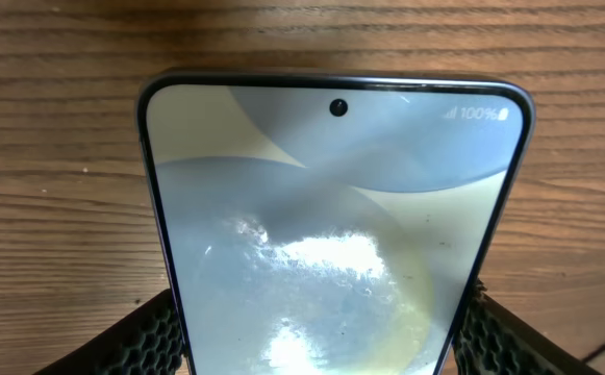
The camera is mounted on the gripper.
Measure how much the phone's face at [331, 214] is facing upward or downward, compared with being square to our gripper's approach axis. 0 degrees
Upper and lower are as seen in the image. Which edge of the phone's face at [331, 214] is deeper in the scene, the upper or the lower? the lower edge
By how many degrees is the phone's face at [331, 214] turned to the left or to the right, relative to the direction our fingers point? to the right by 1 degree
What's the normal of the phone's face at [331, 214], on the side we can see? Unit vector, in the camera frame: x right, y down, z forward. [0.01, 0.43, -0.90]
